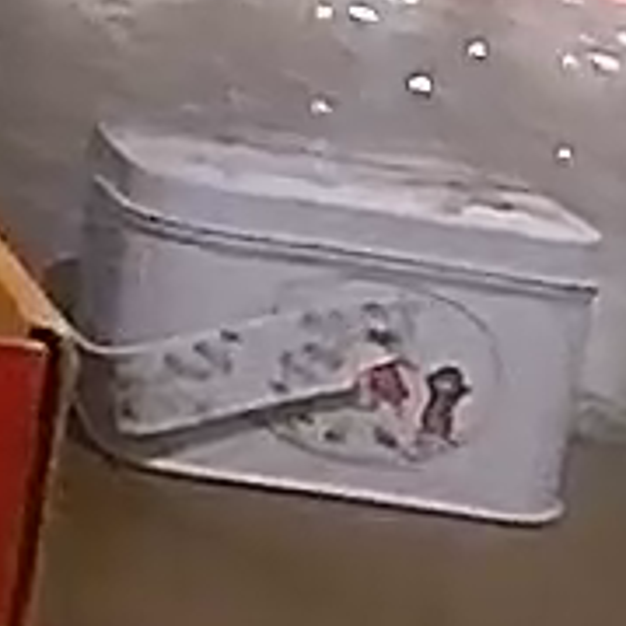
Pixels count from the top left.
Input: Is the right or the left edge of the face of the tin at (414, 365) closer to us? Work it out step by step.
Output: Normal (right, down, forward): (0.26, 0.16, -0.95)
Result: Left.
